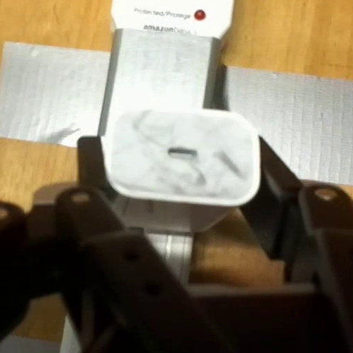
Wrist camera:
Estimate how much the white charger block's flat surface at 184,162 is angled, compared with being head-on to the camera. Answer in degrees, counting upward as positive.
18

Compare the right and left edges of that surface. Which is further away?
Right

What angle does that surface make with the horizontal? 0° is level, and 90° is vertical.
9 deg

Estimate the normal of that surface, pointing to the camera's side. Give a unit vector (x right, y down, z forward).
[0.16, -0.27, -0.95]

